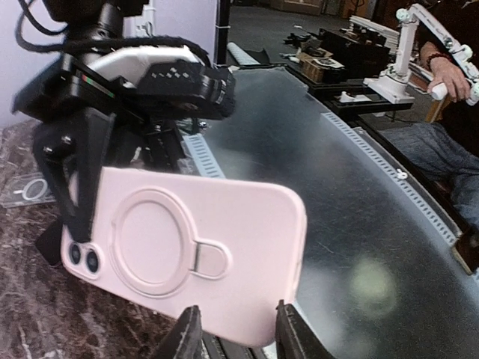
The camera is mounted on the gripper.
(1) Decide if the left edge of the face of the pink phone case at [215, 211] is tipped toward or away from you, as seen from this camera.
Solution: Away
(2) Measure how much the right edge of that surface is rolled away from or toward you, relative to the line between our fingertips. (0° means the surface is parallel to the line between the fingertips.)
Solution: 21° toward
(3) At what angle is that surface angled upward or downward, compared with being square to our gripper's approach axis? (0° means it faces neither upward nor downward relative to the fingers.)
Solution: 33° up
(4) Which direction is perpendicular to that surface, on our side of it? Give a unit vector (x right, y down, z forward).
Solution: (-0.36, -0.14, -0.92)
